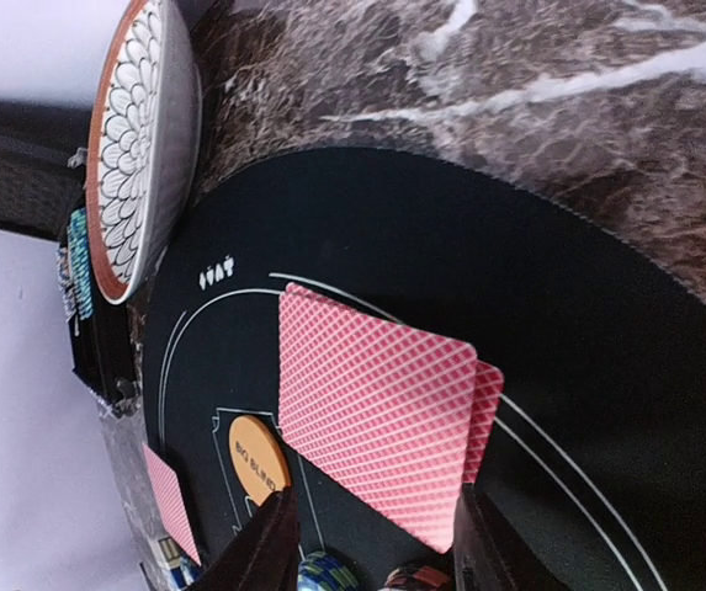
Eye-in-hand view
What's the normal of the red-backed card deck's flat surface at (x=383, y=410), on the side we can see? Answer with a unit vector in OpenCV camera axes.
x=-0.72, y=0.09, z=-0.68

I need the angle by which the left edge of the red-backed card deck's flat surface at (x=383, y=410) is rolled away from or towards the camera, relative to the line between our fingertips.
43 deg away.

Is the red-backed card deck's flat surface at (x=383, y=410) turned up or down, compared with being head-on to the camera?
Down.

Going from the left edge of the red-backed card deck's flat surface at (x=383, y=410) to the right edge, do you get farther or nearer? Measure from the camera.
Nearer.

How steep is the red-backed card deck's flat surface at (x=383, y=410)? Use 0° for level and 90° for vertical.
1 deg.

